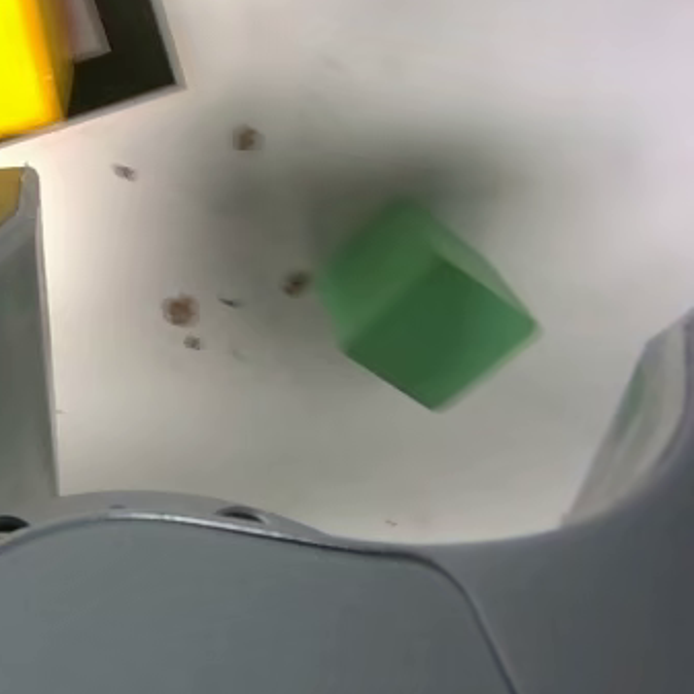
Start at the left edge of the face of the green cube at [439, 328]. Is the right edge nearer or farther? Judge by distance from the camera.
farther
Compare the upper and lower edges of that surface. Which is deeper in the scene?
lower
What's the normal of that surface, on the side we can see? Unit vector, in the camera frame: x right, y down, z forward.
x=0.22, y=0.56, z=-0.80
